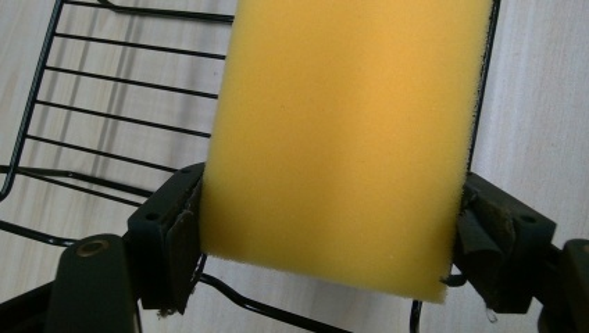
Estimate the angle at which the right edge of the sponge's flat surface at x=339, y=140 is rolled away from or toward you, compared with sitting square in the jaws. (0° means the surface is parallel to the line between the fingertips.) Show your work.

Normal (right, down, forward): [-0.14, -0.03, -0.99]
Line between the fingertips: [1.00, 0.00, 0.00]
Result: toward me by 8°

